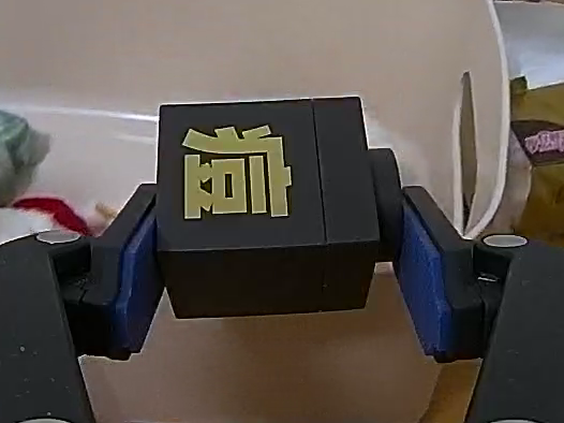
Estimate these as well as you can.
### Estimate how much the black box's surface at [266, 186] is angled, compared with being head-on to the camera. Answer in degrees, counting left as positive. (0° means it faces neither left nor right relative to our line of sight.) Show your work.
Normal (right, down, forward): x=-0.01, y=-0.50, z=-0.87
Result: 1

